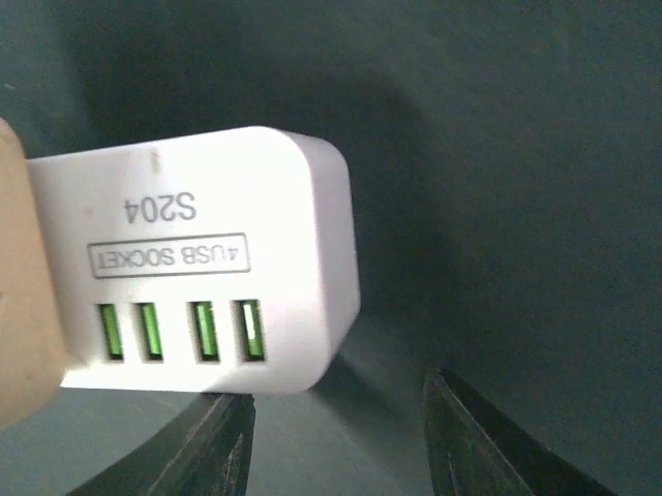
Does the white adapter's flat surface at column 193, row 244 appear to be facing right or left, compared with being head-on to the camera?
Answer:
Left.
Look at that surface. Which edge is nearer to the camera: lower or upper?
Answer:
The upper edge.
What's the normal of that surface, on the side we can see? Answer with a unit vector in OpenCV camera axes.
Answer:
[-0.20, 0.17, -0.96]
